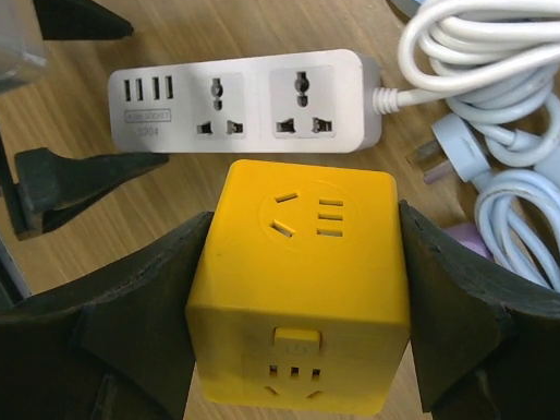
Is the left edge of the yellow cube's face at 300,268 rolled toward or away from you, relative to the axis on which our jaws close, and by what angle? Toward me by 5°
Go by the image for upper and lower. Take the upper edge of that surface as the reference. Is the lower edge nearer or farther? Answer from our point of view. Nearer
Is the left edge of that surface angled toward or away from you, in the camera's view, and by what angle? Toward me by 3°
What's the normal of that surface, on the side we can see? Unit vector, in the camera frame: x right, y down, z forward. (0.01, -0.65, -0.76)
